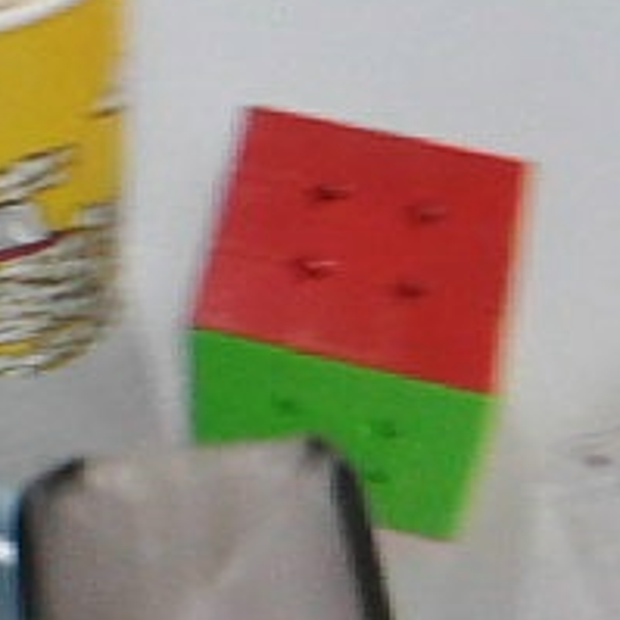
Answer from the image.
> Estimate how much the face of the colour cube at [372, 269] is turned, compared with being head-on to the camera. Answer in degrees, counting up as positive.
38
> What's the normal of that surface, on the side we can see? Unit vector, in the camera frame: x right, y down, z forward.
[0.10, -0.59, -0.80]
